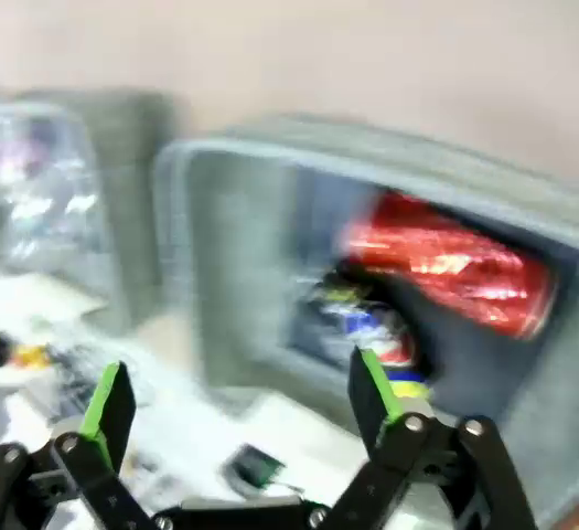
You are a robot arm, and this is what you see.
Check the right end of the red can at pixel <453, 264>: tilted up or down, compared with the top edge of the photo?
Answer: Down.
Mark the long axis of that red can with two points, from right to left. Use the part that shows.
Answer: <547, 317> and <355, 215>
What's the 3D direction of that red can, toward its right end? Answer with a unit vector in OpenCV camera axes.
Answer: x=0.89, y=0.43, z=-0.13
